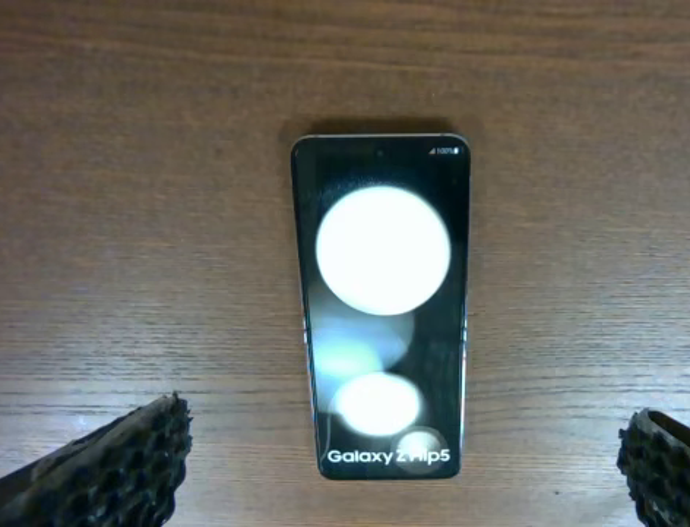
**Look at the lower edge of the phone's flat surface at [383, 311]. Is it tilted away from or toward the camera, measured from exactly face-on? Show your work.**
Normal (right, down, forward): x=-0.13, y=0.30, z=-0.94
Result: Away

